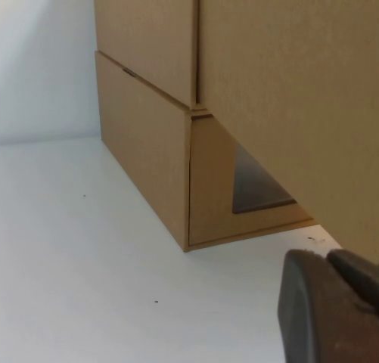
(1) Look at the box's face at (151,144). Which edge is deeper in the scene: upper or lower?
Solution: lower
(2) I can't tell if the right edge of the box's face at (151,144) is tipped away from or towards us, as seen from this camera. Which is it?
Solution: towards
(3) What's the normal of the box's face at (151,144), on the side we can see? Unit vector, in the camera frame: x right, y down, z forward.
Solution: [-0.91, 0.17, -0.38]
